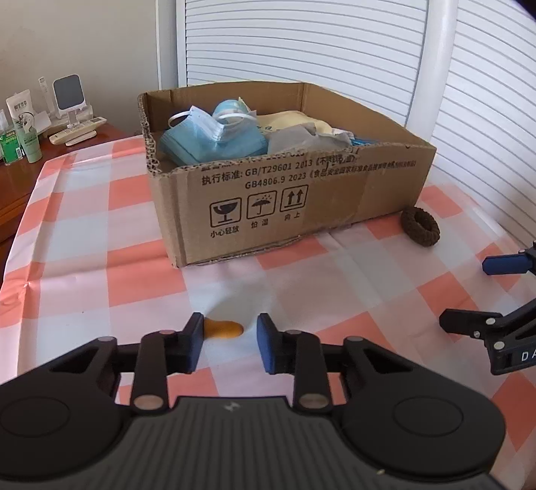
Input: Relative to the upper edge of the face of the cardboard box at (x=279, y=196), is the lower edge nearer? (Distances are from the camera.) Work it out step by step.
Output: Normal (right, down, forward): x=0.42, y=0.66, z=-0.62
Result: No
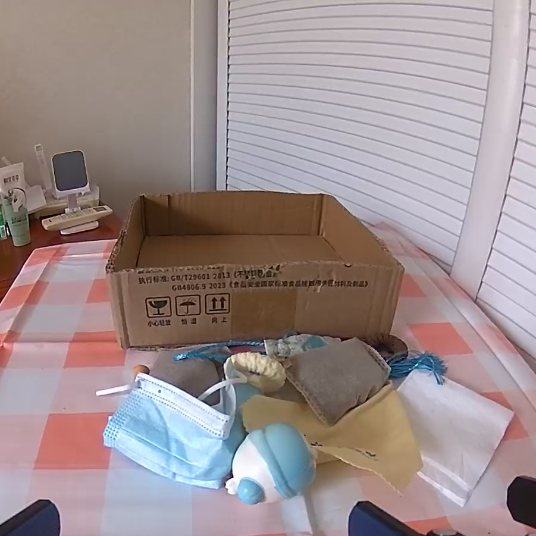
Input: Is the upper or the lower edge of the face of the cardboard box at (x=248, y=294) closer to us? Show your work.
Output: Normal (right, down, forward): x=0.18, y=0.43, z=-0.89
Result: Upper
